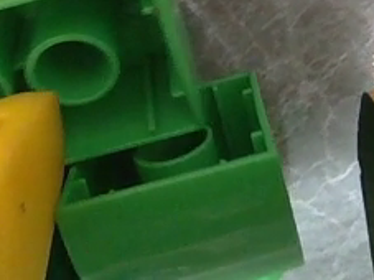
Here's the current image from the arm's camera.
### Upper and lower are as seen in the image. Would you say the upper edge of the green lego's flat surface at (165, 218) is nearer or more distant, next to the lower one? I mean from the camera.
nearer

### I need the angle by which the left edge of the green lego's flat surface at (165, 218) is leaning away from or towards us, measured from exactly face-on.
0 deg

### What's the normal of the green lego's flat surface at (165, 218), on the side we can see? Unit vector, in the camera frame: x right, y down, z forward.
[0.03, 0.49, -0.87]

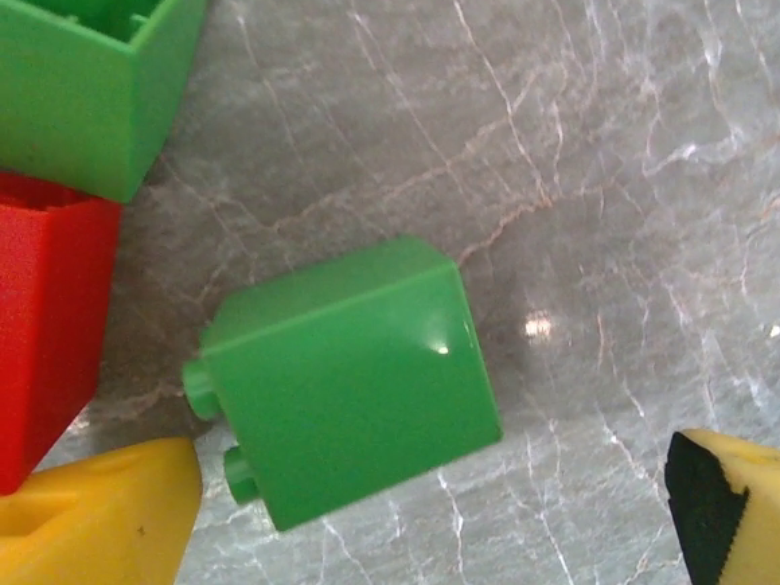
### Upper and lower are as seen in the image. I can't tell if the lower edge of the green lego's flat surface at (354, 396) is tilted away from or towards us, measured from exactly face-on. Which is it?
away from us

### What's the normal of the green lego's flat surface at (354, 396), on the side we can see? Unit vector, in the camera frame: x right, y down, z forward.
[0.18, 0.19, -0.96]

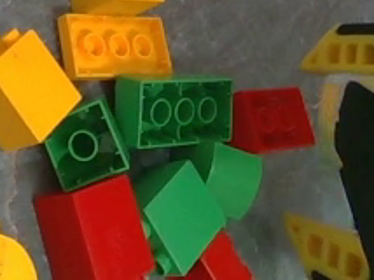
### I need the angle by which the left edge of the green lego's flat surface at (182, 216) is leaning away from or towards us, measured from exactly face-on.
towards us by 43 deg

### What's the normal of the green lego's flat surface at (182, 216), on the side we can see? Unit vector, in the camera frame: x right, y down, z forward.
[0.68, -0.19, -0.71]

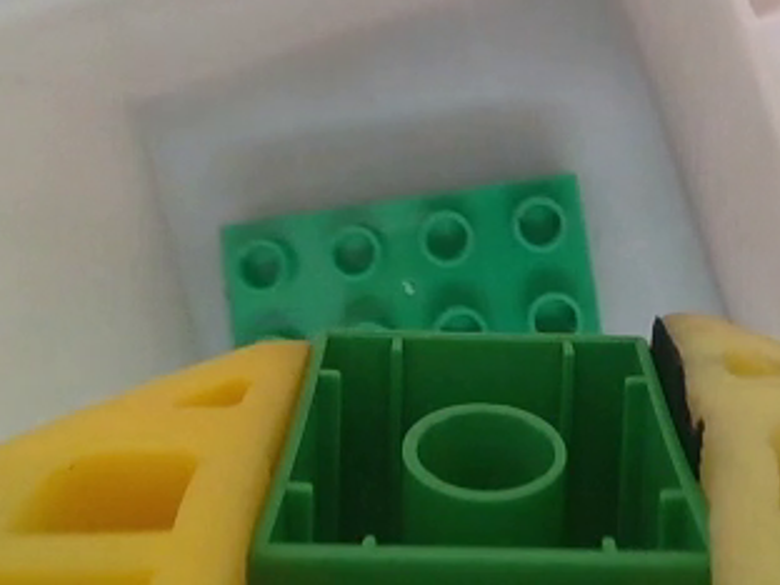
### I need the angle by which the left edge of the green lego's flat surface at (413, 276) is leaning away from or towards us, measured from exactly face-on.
away from us by 2 deg

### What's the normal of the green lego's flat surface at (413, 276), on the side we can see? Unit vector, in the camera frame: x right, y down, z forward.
[-0.06, 0.11, -0.99]

